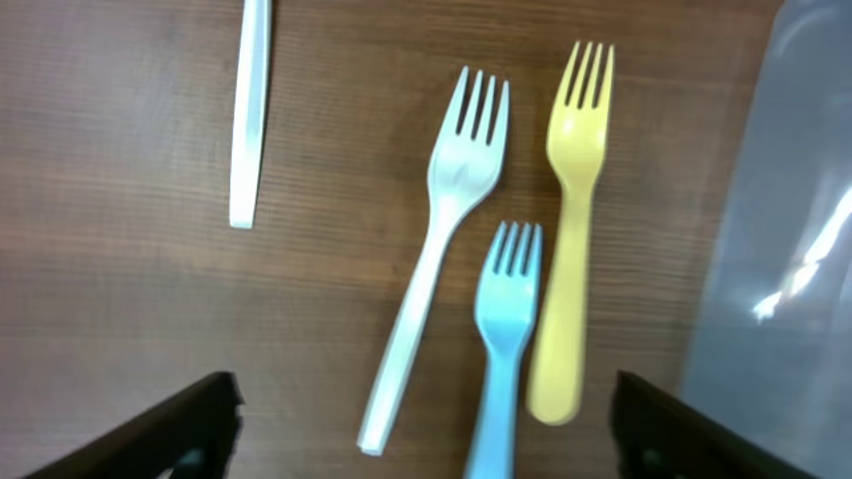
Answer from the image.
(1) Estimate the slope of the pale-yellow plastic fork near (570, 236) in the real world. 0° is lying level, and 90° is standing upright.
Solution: 0 degrees
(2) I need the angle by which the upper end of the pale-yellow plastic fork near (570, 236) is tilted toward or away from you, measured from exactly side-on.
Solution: Toward by 4 degrees
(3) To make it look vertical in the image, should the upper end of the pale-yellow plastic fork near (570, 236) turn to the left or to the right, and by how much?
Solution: Turn it left by 5 degrees
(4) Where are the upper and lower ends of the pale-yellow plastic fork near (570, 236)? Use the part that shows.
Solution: (587, 42) and (553, 424)
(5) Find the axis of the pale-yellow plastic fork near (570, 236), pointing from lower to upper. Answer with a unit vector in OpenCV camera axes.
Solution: [0.05, -0.99, -0.09]
